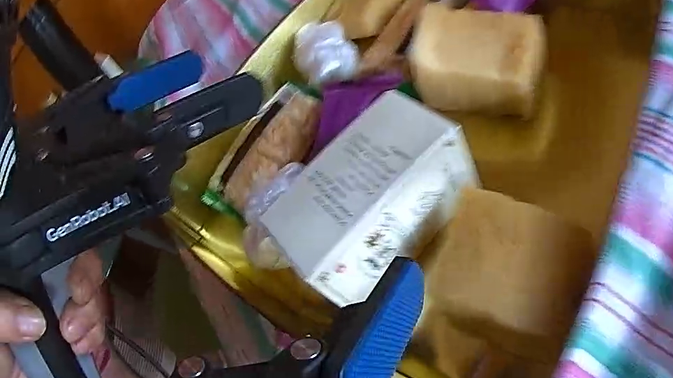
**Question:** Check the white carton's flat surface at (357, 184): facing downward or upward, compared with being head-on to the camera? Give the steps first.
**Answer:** Normal (right, down, forward): x=-0.44, y=-0.53, z=-0.72
Result: up

